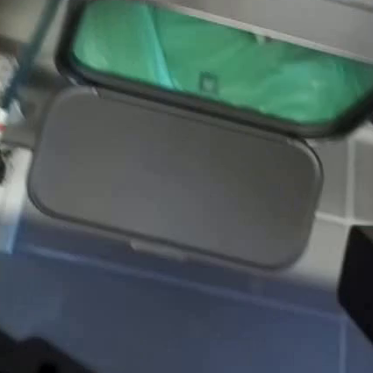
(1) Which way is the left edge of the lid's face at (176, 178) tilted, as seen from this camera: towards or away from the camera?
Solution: towards the camera
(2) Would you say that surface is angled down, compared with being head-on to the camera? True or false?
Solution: false
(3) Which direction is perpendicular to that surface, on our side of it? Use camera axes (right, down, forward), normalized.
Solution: x=0.32, y=-0.27, z=-0.91
